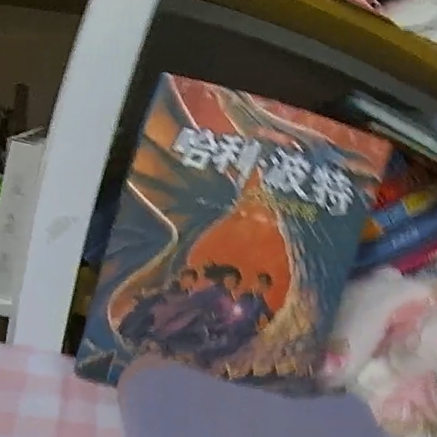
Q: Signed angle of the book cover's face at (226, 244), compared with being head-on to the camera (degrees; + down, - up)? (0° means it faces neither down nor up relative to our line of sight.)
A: -4
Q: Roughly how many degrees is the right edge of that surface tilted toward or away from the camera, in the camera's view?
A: 1° toward
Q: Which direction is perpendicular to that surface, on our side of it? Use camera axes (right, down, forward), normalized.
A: (-0.02, -0.11, -0.99)
